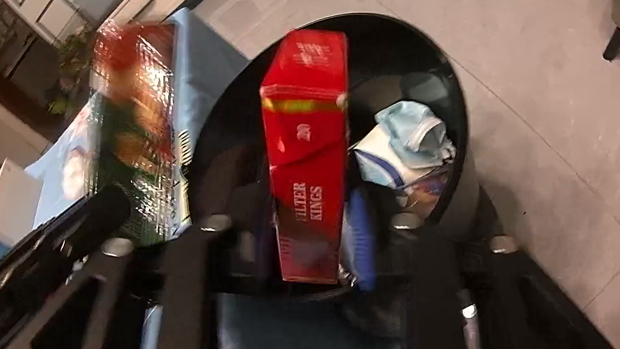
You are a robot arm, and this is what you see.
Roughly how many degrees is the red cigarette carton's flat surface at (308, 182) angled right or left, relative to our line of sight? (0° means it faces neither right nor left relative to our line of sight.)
2° right
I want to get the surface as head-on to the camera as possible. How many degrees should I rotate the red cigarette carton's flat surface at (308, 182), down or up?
Turn it 42° up
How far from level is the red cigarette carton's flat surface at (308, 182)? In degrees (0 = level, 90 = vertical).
70°
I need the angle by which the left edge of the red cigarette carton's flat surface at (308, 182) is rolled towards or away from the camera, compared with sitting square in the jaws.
2° towards the camera
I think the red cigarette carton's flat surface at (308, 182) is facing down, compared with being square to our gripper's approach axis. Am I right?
Yes
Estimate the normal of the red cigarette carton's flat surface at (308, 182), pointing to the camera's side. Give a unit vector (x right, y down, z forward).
(0.03, 0.65, -0.76)
